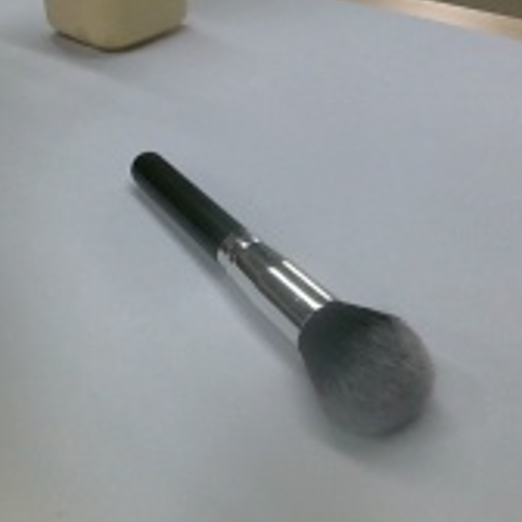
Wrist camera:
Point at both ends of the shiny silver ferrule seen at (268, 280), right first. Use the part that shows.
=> (313, 320) and (225, 240)
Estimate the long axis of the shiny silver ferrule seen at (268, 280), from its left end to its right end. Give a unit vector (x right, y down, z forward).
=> [0.58, 0.51, -0.63]
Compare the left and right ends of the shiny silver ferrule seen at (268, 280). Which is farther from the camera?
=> The left end
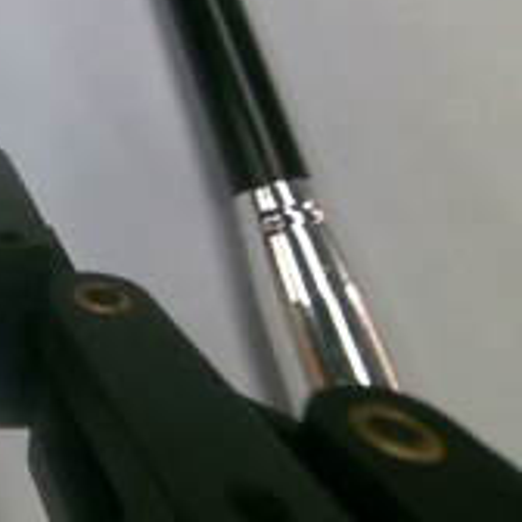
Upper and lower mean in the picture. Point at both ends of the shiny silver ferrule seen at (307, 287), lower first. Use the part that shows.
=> (348, 402) and (271, 183)
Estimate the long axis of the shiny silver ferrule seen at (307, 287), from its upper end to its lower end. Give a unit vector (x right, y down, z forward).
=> [0.25, 0.96, -0.14]
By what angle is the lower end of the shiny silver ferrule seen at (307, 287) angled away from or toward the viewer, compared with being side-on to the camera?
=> 6° toward the viewer
